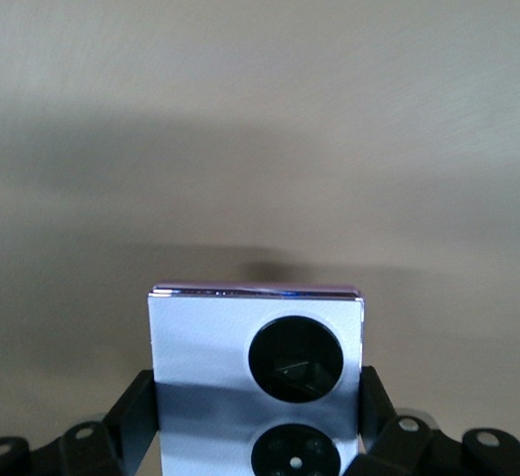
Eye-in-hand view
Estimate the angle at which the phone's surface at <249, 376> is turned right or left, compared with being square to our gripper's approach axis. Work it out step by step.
Normal (right, down, forward): [-0.16, 0.17, -0.97]
Fingers: [0.05, -0.11, 0.99]
Result: 6° left
